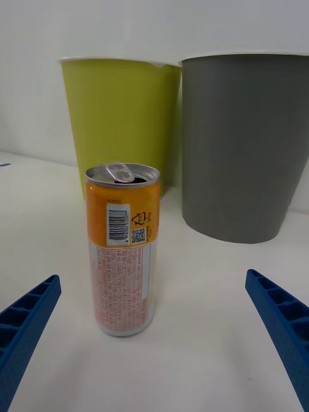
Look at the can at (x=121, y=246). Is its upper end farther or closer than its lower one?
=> Closer.
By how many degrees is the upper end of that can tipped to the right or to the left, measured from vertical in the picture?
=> 1° to the right.
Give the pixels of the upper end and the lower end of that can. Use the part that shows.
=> (x=122, y=163) and (x=120, y=336)
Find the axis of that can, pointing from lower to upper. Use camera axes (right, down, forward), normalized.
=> [0.07, -0.91, -0.41]
